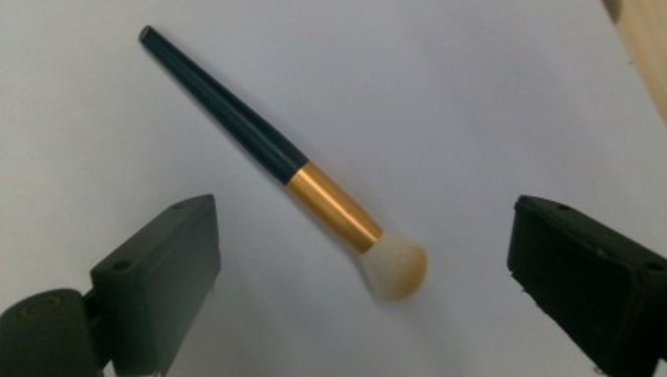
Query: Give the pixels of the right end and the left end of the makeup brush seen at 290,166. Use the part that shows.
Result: 419,286 and 142,30
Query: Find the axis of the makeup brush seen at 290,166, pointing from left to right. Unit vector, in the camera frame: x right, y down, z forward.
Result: [0.73, 0.68, -0.02]
